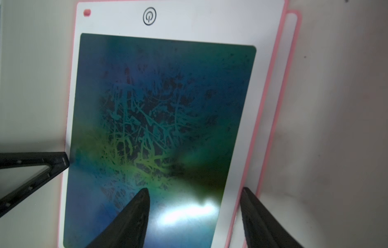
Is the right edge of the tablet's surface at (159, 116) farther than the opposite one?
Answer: No.
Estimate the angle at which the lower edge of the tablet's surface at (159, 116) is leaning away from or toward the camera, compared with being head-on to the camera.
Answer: Away by 1 degree.
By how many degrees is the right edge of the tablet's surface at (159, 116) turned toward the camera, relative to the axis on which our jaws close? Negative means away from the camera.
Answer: 20
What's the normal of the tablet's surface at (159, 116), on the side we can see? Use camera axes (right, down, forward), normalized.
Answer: [-0.36, 0.06, -0.93]
